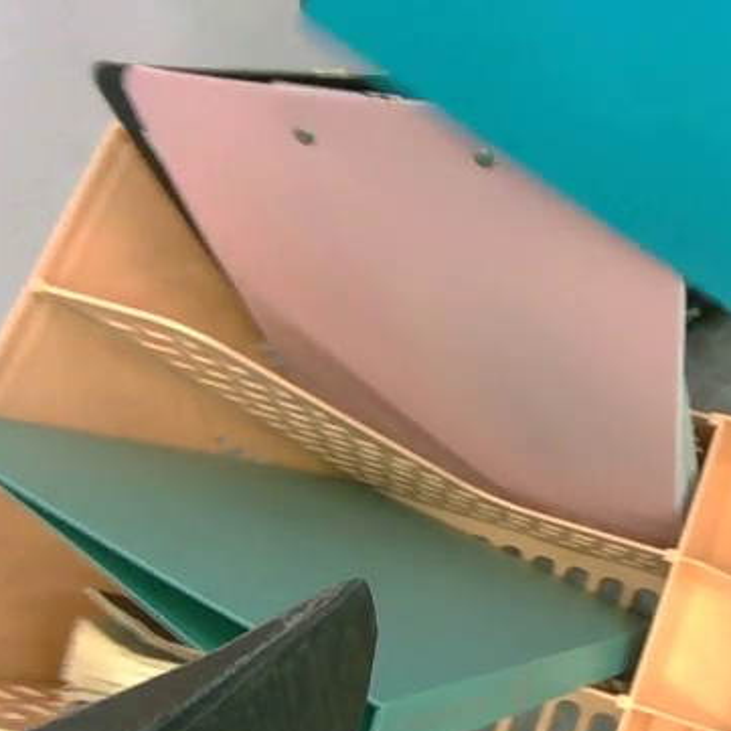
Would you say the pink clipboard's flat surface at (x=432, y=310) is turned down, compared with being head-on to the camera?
Yes

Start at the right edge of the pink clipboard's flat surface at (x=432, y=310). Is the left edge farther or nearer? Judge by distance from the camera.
Farther

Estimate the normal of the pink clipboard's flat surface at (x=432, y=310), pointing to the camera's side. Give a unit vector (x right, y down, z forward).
x=-0.41, y=0.75, z=-0.52

